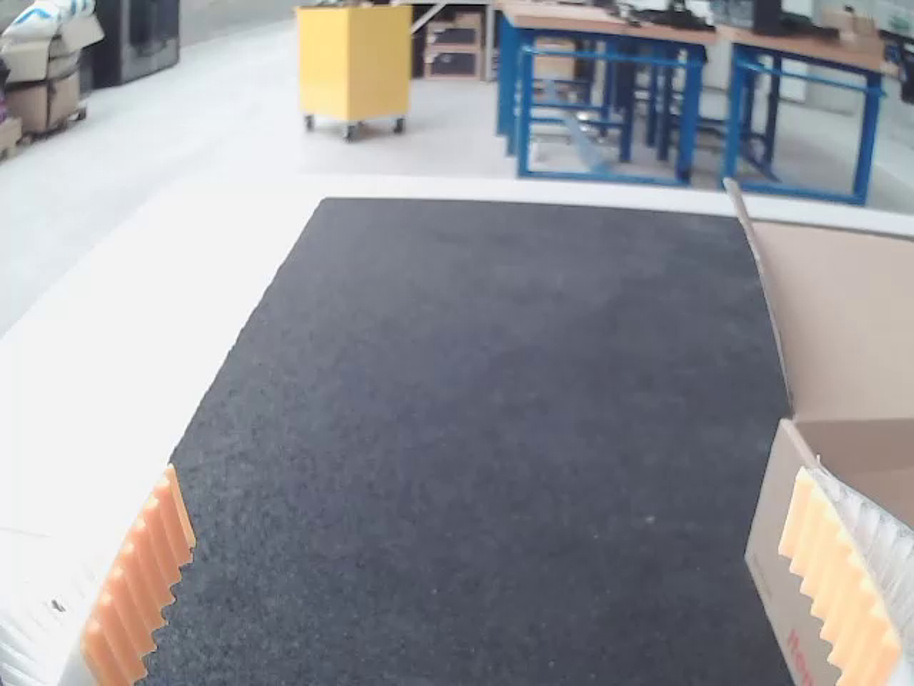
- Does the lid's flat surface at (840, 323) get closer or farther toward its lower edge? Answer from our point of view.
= Closer
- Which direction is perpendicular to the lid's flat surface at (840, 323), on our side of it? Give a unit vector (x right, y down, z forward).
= (0.05, -0.55, -0.84)
